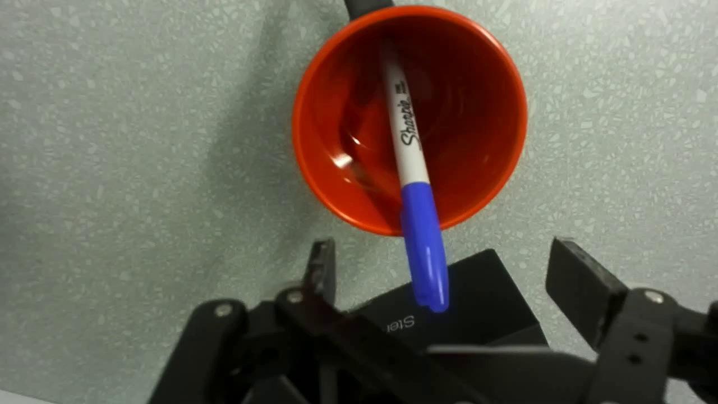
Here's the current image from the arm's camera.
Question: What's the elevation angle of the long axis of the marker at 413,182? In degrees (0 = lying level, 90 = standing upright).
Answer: 50 degrees

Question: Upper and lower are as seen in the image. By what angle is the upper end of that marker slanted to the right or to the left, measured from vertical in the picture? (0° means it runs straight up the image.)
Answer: 9 degrees to the left

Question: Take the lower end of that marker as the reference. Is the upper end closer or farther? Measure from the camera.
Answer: farther

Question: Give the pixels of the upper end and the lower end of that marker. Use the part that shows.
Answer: 391,48 and 434,313

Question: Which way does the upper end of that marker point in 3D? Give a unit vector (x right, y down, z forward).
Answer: [-0.08, -0.89, 0.45]

